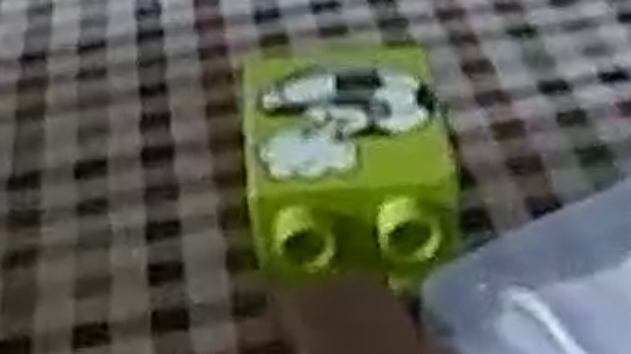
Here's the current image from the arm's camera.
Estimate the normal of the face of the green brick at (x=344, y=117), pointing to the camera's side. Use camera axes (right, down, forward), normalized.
(-0.06, -0.78, -0.63)
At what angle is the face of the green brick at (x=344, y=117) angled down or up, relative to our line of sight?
Up by 54 degrees.
